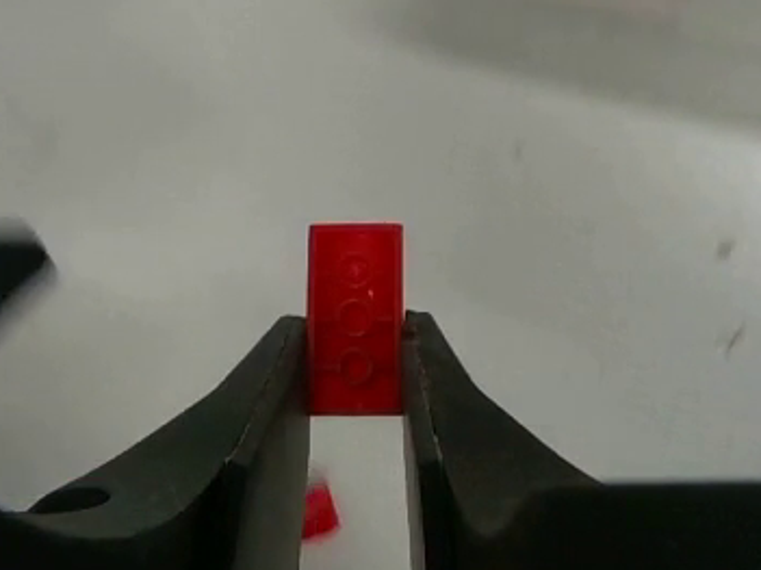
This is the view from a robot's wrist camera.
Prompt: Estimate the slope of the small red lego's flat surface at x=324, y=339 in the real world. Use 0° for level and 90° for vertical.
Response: 25 degrees

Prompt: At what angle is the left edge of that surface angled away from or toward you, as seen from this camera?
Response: toward me by 3 degrees

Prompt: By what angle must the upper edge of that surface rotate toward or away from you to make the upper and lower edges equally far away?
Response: turn it toward me by 2 degrees

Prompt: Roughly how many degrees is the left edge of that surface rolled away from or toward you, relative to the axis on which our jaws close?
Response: toward me by 8 degrees

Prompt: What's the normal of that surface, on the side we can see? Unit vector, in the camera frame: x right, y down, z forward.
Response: x=0.11, y=-0.10, z=-0.99

